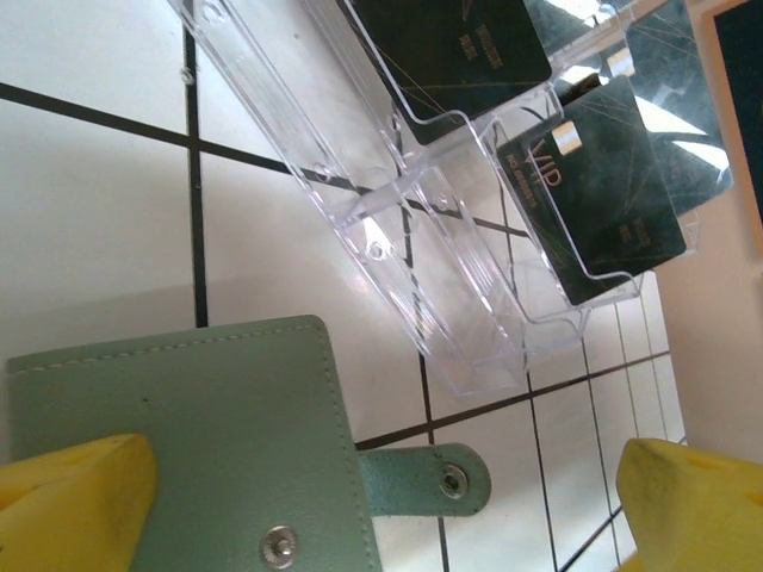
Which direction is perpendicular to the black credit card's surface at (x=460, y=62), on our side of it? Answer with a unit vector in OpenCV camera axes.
x=-0.15, y=0.52, z=-0.84
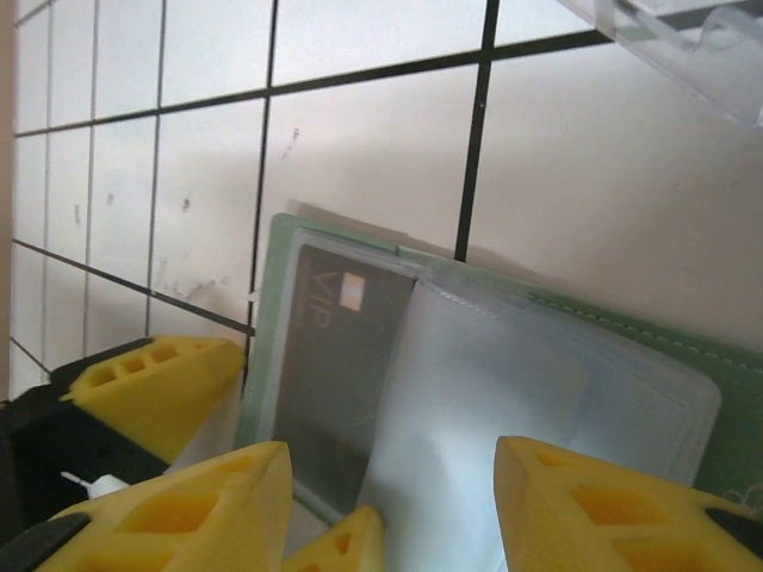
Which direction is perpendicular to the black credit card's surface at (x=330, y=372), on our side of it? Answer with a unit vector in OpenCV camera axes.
x=-0.66, y=-0.01, z=-0.75
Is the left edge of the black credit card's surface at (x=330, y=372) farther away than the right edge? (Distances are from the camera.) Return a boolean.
true
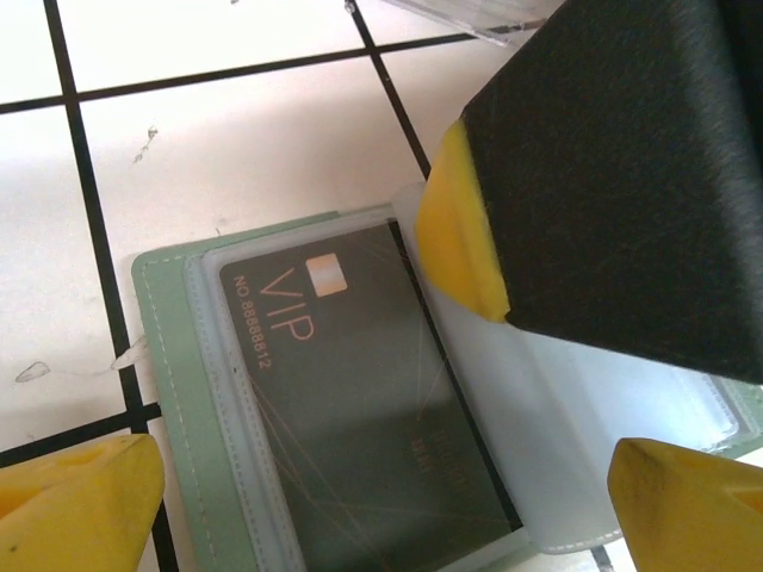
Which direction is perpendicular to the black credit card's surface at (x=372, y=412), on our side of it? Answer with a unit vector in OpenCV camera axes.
x=0.19, y=-0.33, z=-0.93
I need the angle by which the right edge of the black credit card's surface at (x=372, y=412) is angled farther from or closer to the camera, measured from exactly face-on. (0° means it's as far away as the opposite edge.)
10° farther
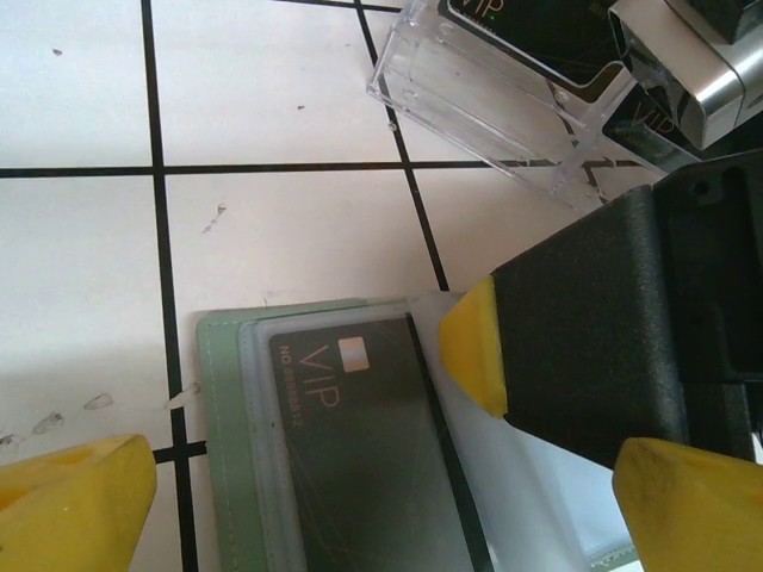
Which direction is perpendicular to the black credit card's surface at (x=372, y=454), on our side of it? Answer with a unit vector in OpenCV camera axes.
x=0.30, y=-0.39, z=-0.87
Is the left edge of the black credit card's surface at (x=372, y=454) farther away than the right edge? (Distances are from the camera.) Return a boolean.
false
